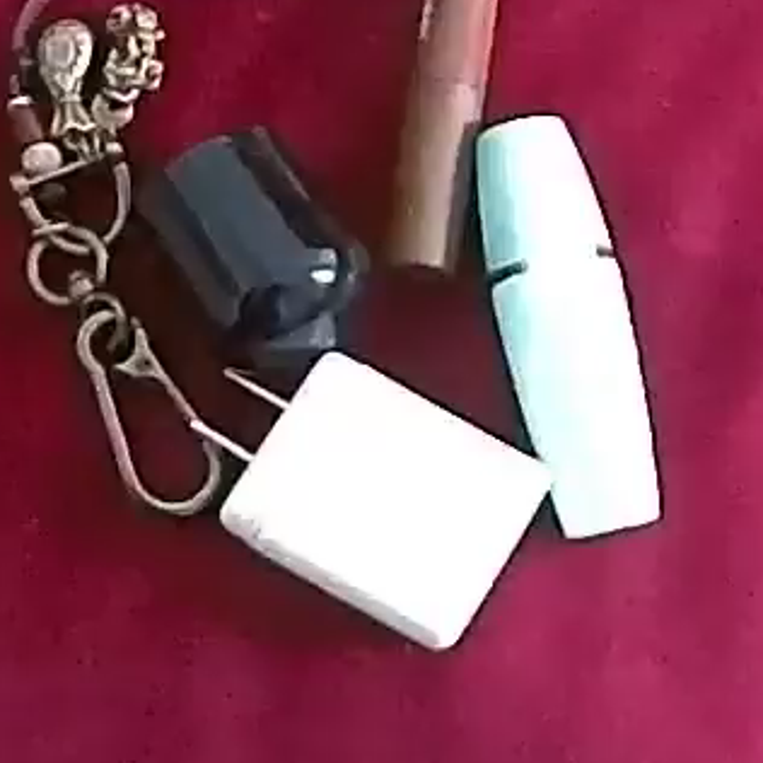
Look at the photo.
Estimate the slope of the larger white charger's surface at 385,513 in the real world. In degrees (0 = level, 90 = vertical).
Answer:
2 deg
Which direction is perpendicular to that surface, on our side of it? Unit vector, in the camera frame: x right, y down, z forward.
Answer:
x=0.02, y=-0.18, z=-0.98
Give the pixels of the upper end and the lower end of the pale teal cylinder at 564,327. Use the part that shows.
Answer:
515,118 and 613,534
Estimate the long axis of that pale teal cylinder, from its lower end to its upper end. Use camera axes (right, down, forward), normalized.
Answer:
x=-0.19, y=-0.97, z=0.13
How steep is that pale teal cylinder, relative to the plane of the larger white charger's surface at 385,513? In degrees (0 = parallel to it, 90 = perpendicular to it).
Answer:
2 deg
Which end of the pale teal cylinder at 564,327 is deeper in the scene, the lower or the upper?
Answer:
upper
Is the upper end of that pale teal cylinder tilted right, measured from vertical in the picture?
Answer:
nope
